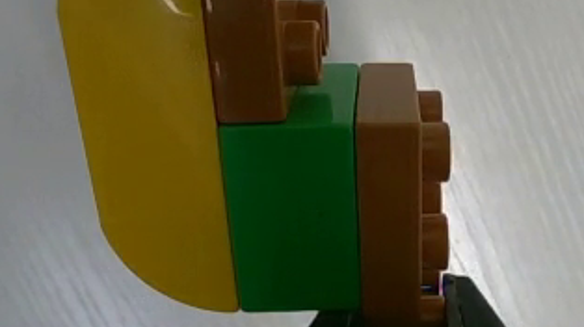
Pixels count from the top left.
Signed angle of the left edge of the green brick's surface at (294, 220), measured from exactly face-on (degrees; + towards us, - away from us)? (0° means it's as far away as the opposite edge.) -6
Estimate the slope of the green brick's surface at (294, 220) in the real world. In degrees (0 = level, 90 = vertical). 14 deg
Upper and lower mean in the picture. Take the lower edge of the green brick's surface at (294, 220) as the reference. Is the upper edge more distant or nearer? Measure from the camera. nearer
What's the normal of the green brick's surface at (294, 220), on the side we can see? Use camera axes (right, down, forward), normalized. [-0.10, 0.41, -0.91]
